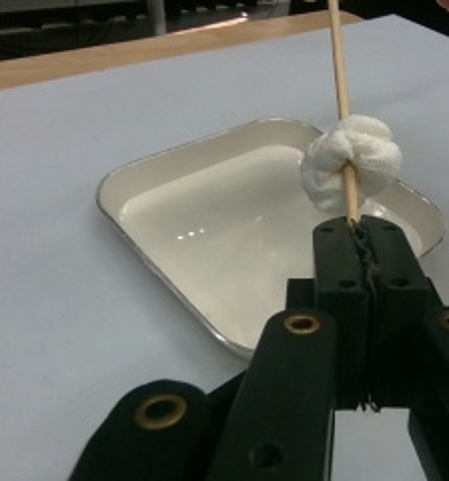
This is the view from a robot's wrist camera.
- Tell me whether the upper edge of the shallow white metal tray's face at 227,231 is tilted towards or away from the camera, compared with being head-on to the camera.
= away from the camera
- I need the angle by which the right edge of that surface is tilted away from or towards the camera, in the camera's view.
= 0°
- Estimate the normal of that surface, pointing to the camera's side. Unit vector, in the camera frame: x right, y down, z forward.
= [-0.01, -0.71, -0.71]
